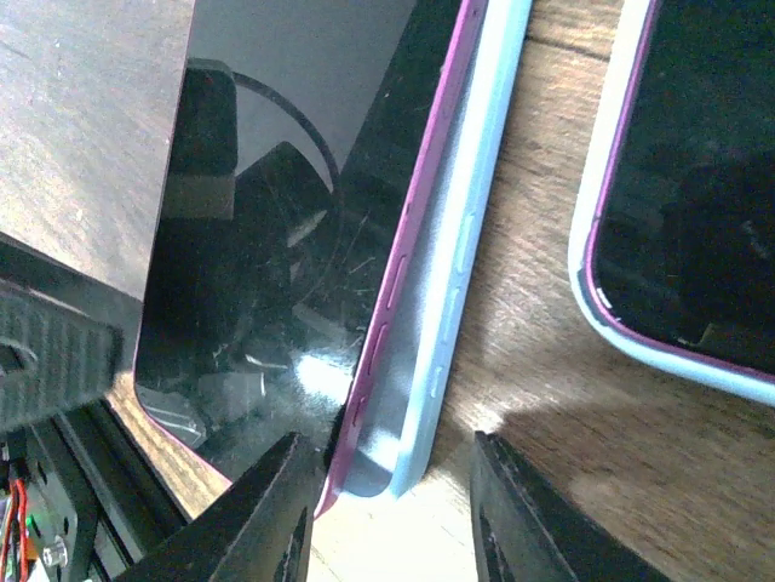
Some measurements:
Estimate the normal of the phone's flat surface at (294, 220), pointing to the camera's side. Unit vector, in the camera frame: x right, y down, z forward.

x=-0.51, y=0.06, z=-0.86

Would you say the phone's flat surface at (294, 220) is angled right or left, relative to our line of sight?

Left.

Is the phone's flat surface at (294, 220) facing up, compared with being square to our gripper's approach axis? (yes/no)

Yes.

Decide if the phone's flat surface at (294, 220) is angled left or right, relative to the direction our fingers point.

Left.

